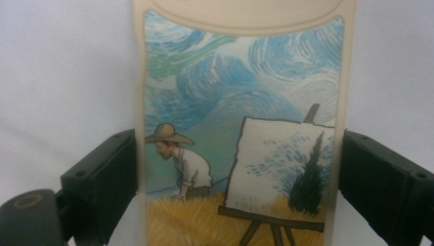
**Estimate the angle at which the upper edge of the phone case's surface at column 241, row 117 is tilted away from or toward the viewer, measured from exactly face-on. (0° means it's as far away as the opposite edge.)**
Toward the viewer by 4 degrees.

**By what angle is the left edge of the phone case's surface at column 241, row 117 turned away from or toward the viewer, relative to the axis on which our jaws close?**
Away from the viewer by 1 degree.

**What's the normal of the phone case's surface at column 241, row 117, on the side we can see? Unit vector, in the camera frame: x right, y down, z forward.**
x=-0.01, y=0.09, z=-1.00

